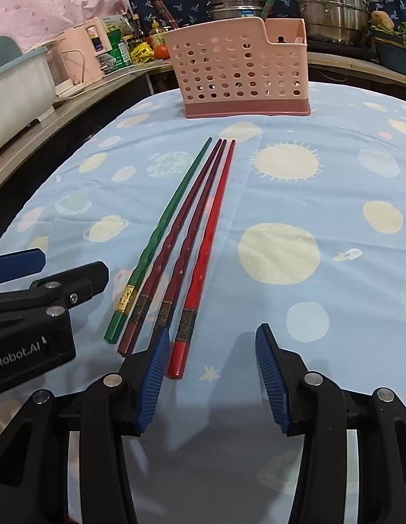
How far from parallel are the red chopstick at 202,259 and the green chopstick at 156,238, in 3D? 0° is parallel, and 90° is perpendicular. 4 degrees.
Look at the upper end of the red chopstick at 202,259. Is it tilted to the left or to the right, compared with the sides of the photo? Right.
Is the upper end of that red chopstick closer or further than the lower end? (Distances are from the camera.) Further.
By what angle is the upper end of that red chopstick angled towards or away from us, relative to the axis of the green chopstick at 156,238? 2 degrees away.
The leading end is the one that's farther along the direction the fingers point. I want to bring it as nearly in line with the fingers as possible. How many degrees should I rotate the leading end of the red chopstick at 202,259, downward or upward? Turn it 42 degrees down.
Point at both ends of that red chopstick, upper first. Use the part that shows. 234,140 and 173,379
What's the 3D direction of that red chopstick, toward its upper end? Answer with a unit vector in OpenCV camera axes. x=0.20, y=-0.81, z=0.56
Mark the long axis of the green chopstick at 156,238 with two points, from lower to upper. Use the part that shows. 109,343 and 211,137
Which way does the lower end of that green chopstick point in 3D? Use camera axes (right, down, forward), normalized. x=-0.27, y=0.80, z=-0.53
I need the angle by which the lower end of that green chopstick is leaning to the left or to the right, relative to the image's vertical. 26 degrees left.
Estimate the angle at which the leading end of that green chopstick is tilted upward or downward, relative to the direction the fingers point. 43 degrees up.
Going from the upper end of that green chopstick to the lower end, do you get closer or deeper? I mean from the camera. Closer.
